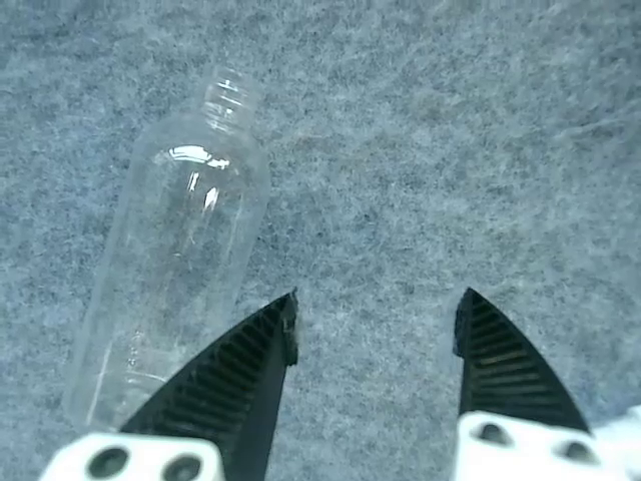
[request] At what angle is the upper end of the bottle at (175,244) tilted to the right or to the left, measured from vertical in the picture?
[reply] To the right by 21 degrees.
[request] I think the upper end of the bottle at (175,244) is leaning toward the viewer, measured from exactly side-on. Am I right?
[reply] Yes.
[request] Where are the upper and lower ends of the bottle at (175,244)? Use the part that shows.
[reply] (241,74) and (101,431)
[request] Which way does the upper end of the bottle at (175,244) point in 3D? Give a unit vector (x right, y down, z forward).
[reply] x=0.40, y=-0.91, z=-0.12
